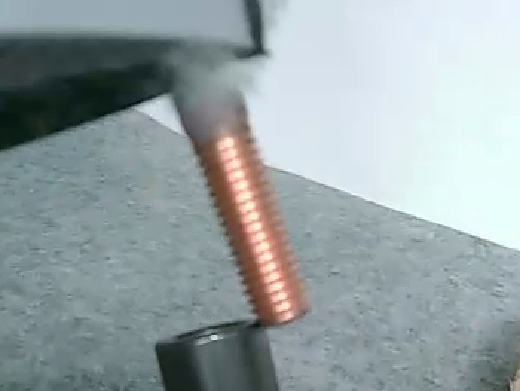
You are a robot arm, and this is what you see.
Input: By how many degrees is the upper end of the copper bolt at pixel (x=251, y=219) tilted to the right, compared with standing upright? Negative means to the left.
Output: -20
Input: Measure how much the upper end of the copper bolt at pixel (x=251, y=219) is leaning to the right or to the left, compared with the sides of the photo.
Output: Left by 18 deg
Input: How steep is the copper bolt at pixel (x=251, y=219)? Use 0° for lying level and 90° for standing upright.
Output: 60 deg
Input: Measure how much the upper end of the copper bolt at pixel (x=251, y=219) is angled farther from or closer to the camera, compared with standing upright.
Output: Farther by 25 deg
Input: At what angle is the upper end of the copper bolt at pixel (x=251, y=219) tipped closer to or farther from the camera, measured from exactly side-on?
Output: Farther by 1 deg
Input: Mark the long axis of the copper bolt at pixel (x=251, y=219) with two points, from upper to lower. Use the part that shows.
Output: (x=214, y=108) and (x=284, y=322)
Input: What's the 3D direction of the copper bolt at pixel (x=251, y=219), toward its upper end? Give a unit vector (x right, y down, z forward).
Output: x=-0.31, y=-0.95, z=0.05
